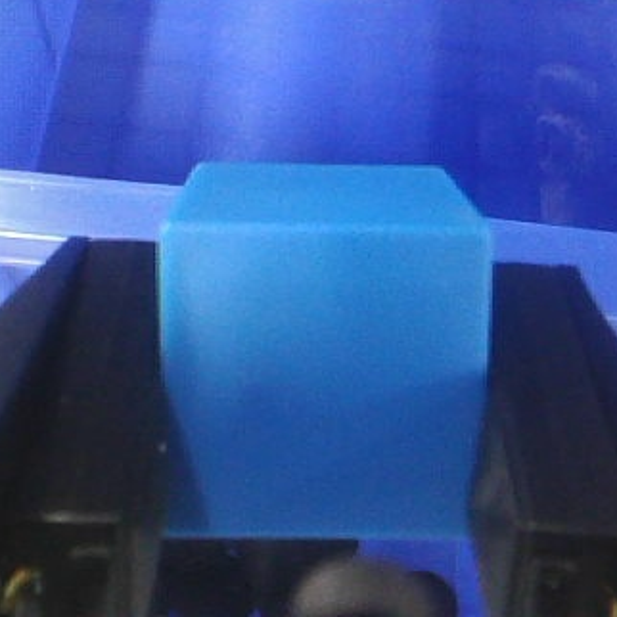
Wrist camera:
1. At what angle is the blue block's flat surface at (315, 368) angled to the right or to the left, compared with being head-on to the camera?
To the right by 2 degrees
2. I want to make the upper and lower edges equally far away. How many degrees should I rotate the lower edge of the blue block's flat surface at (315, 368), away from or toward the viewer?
Turn it toward the viewer by 31 degrees
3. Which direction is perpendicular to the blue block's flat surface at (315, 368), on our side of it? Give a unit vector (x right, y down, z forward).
x=0.02, y=0.45, z=-0.89
